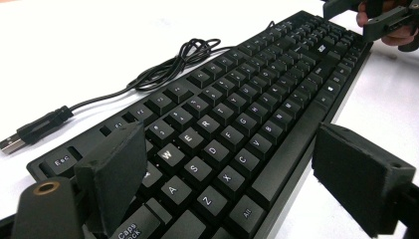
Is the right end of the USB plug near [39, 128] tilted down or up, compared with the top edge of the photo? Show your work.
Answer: Ends: right [69, 109]; left [2, 150]
Result: up
